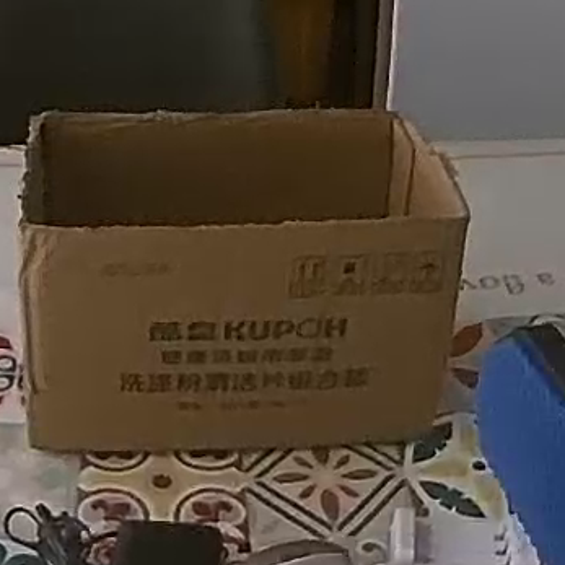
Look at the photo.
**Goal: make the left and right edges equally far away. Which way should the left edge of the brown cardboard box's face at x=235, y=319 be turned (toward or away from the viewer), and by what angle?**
turn it away from the viewer by 5°

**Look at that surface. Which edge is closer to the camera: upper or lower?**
the upper edge

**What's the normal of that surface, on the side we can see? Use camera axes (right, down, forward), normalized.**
(0.11, 0.54, -0.83)

